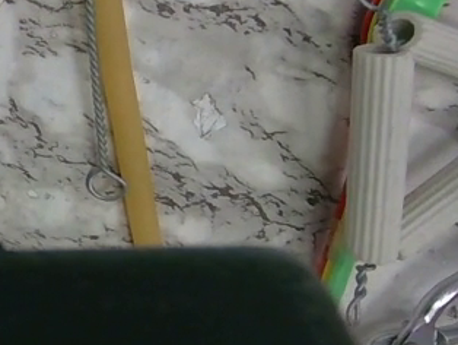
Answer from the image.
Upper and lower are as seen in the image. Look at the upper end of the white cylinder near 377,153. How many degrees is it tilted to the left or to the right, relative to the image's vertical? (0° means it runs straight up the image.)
To the right by 3°
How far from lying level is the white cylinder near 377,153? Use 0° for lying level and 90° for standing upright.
2°
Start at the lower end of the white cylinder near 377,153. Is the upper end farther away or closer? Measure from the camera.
Closer
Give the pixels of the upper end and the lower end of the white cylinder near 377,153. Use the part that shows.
383,46 and 372,262
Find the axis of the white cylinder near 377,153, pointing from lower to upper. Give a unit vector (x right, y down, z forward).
x=0.02, y=-0.87, z=-0.49
